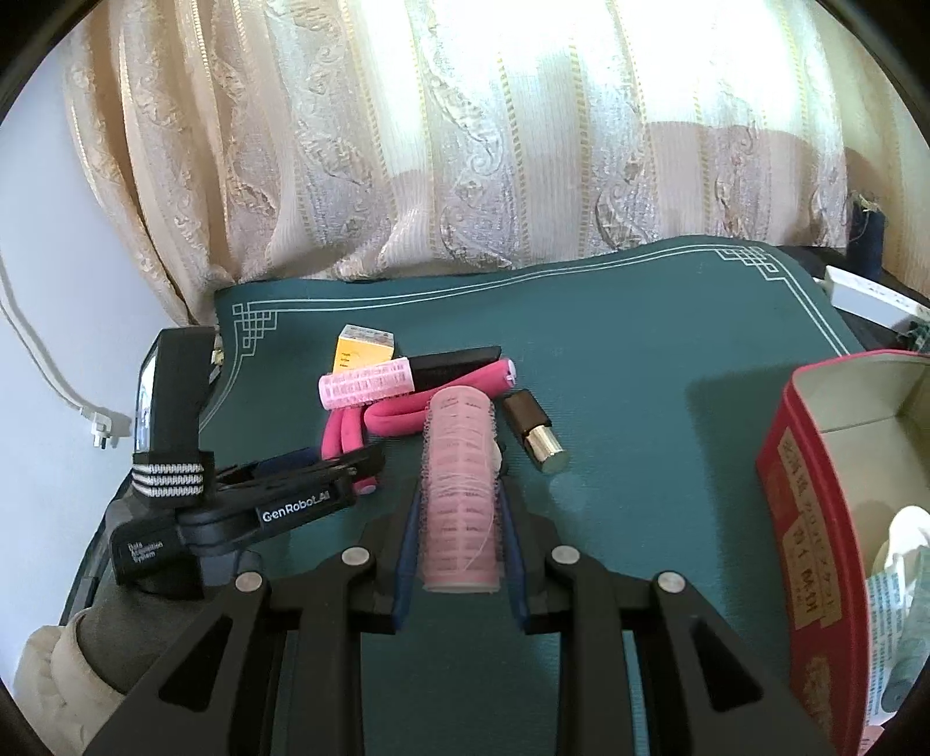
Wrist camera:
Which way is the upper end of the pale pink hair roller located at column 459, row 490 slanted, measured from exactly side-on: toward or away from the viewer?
away
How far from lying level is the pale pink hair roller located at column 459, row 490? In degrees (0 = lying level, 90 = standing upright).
8 degrees
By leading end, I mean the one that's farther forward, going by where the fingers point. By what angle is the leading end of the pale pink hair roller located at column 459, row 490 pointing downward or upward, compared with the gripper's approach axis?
up by 34 degrees
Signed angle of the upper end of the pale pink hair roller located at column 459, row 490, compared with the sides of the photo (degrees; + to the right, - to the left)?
-3
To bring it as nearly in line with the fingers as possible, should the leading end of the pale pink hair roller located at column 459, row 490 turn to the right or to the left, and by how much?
turn it right by 4 degrees
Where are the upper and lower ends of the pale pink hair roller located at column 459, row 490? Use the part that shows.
column 453, row 386 and column 466, row 594
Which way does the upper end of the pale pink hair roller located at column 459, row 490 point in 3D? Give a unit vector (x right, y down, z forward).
(-0.06, -0.72, 0.69)
